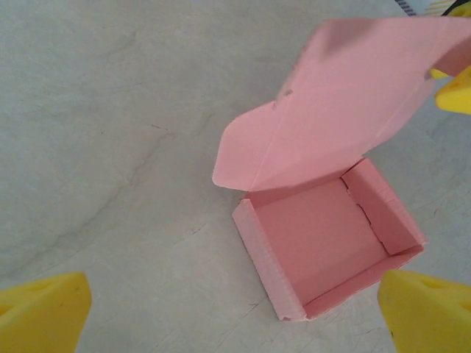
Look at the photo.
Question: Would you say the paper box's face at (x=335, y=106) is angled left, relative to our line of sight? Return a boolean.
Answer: False

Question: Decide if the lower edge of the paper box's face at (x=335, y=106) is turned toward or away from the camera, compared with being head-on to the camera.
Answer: Away from the camera.

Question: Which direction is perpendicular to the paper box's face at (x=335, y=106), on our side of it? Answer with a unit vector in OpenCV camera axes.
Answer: [0.45, 0.76, -0.48]

